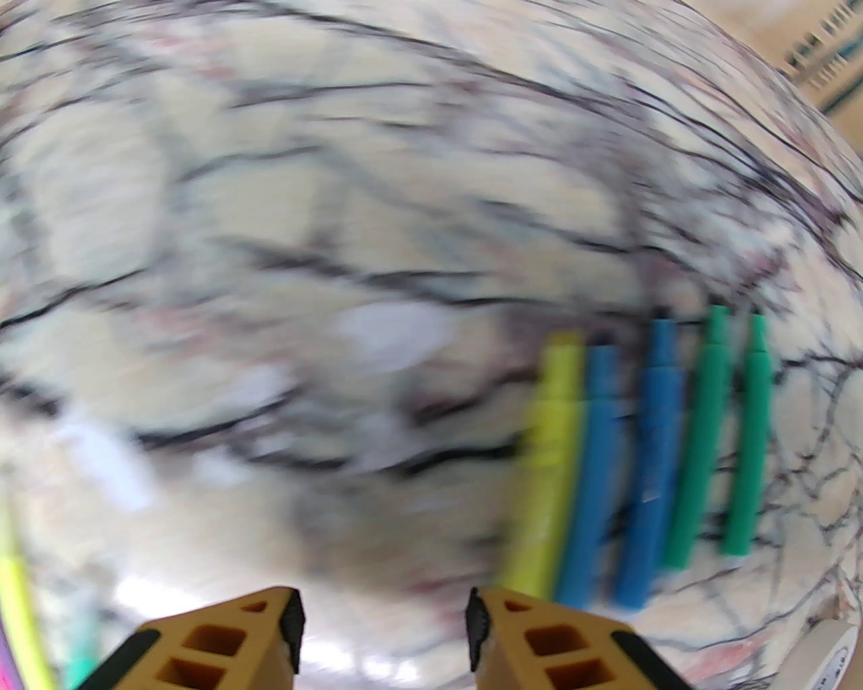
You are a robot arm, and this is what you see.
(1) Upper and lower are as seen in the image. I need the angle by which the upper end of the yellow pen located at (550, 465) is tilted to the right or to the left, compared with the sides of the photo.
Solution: To the right by 8°
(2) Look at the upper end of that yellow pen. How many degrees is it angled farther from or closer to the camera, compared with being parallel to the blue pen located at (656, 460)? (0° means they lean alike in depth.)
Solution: Closer to the camera by 1°
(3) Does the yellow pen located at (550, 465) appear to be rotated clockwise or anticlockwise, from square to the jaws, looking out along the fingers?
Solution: Clockwise
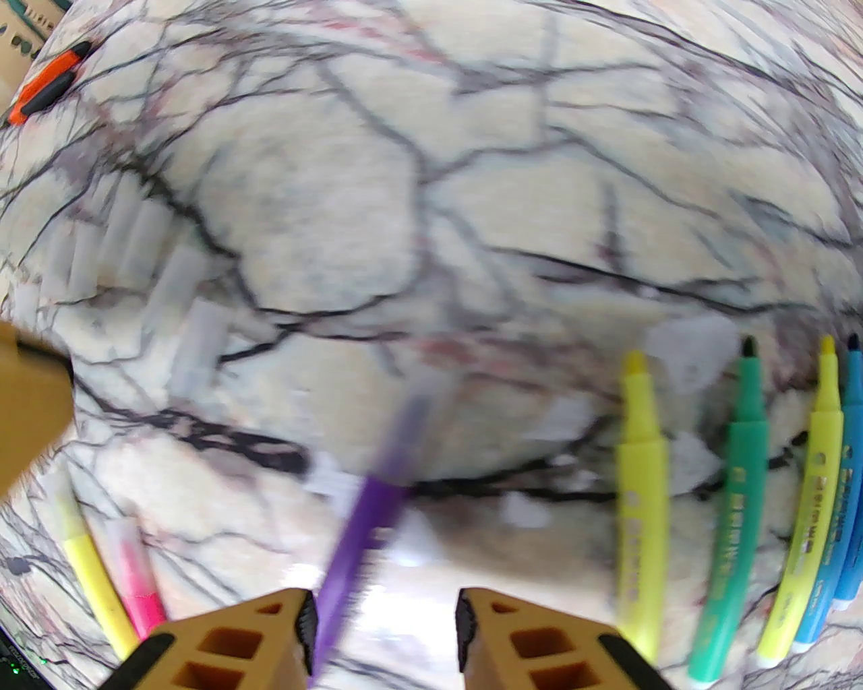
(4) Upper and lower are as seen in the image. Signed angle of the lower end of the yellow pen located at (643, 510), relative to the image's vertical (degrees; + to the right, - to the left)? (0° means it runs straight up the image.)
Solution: 1
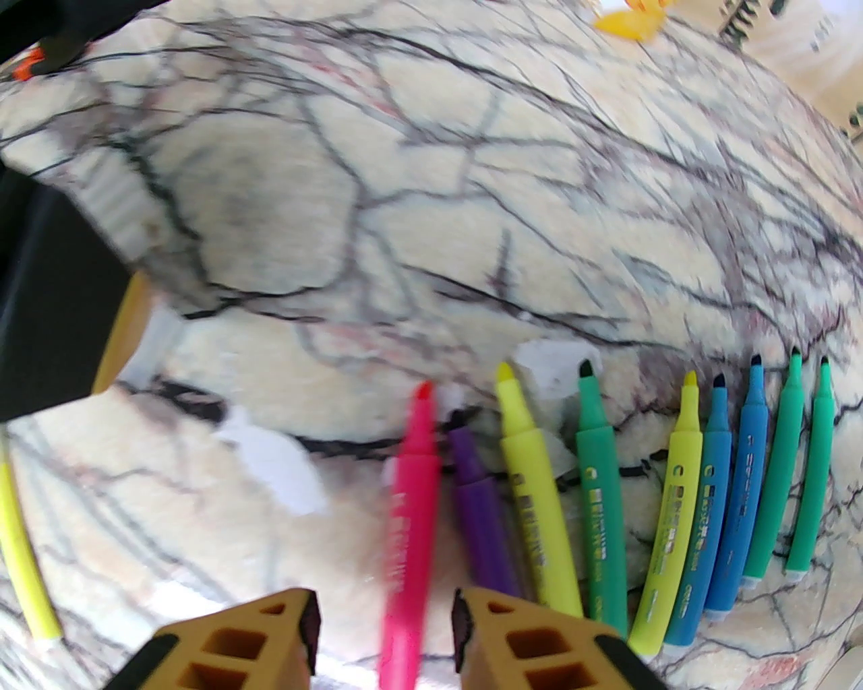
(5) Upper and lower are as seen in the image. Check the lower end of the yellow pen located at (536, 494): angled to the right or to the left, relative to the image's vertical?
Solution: To the right
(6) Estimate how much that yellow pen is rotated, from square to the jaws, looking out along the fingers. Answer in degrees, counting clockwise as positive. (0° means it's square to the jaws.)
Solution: -17
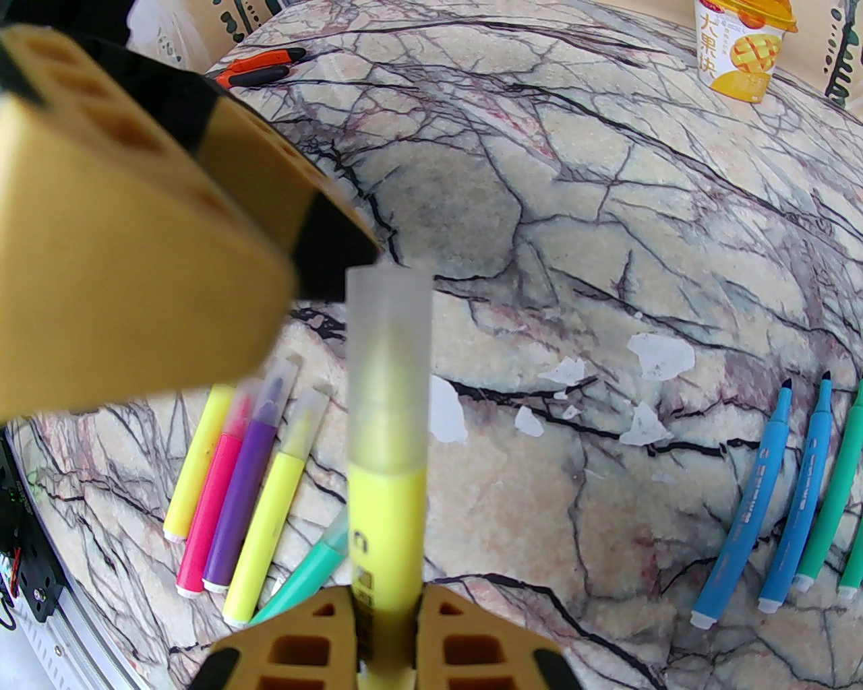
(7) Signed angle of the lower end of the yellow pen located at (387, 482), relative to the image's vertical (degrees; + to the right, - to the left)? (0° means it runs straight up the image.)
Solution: -1
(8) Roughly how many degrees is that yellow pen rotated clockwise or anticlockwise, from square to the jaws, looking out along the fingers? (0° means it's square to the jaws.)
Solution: Clockwise by 2°
